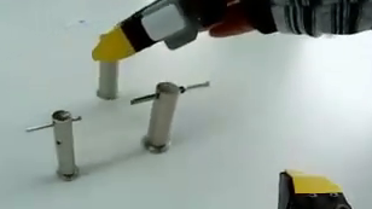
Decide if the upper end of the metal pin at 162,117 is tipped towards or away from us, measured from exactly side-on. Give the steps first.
Ends: upper 169,82; lower 154,152
Axis, lower to upper (right, down, forward): [0.21, -0.80, -0.56]
Result: Towards.
